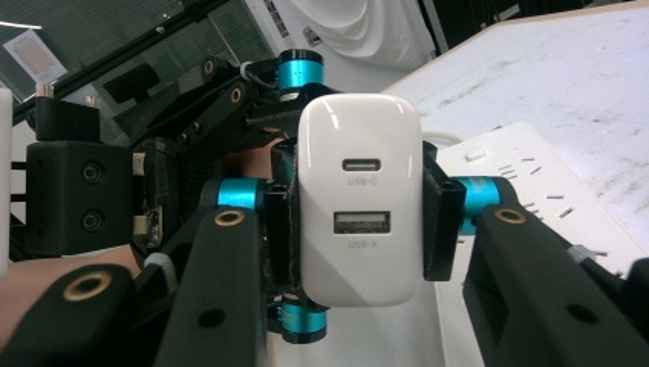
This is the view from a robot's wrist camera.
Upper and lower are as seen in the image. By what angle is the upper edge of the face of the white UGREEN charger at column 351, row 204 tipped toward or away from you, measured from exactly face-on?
toward by 7 degrees

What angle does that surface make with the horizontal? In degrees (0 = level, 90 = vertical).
69 degrees

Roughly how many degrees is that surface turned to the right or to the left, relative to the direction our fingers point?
right by 1 degree

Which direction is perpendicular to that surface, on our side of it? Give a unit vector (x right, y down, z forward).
(0.03, 0.05, -1.00)

